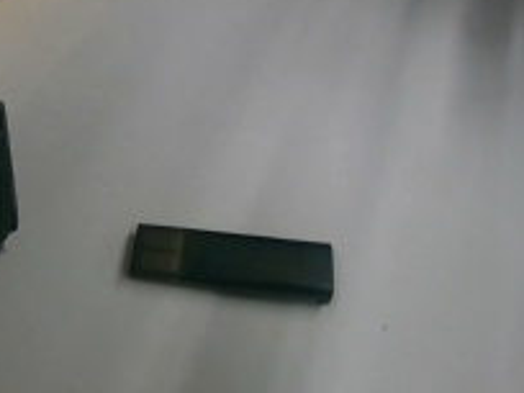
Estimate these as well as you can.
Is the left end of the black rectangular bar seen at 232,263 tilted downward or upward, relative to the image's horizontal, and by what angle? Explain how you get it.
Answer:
Ends: left 132,249; right 333,277
Result: 8 degrees up
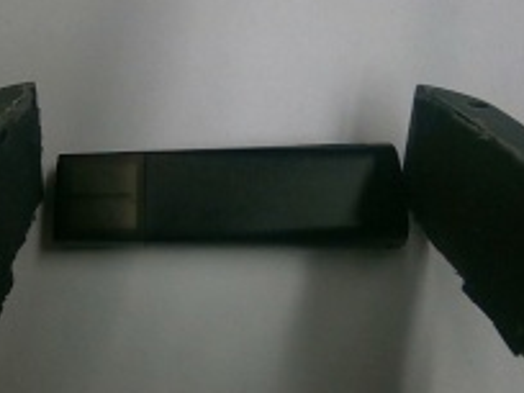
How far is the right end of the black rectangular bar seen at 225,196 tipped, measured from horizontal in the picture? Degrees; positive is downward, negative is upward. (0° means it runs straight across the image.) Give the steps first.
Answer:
Ends: right 405,196; left 55,195
Result: 0
